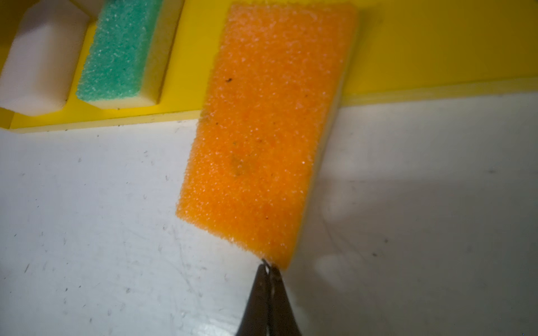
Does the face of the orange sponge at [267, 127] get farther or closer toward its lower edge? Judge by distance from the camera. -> closer
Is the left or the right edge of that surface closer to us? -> right
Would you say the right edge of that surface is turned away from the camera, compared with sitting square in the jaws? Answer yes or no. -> no
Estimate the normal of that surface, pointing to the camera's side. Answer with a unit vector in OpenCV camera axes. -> (-0.26, -0.08, -0.96)
